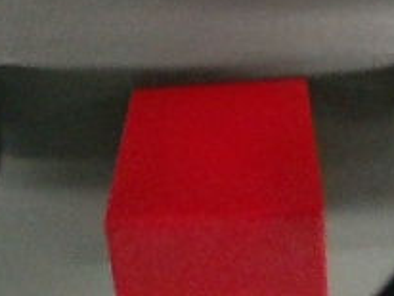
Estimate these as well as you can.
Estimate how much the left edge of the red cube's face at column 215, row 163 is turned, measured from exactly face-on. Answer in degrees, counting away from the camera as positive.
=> 7
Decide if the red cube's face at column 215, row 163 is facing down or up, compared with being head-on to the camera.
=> up
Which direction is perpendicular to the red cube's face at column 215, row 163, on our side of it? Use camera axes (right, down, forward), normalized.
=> [-0.10, -0.70, -0.71]
